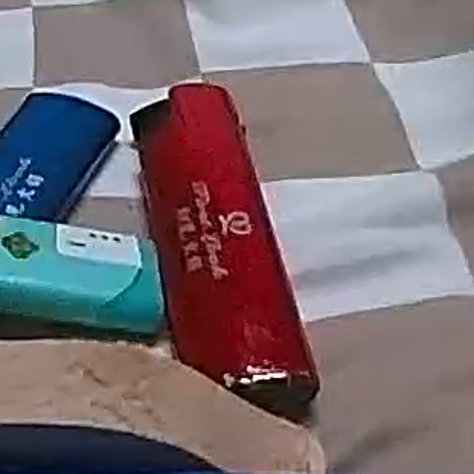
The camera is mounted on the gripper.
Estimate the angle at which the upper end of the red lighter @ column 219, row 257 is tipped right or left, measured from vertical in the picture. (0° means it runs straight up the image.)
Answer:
left by 16 degrees
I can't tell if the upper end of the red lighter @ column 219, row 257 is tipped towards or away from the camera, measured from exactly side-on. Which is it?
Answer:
away from the camera
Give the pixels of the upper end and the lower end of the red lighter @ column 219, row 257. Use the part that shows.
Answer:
column 170, row 88 and column 269, row 427
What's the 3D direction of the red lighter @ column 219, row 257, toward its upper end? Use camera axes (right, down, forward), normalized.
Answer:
x=-0.22, y=-0.71, z=0.67
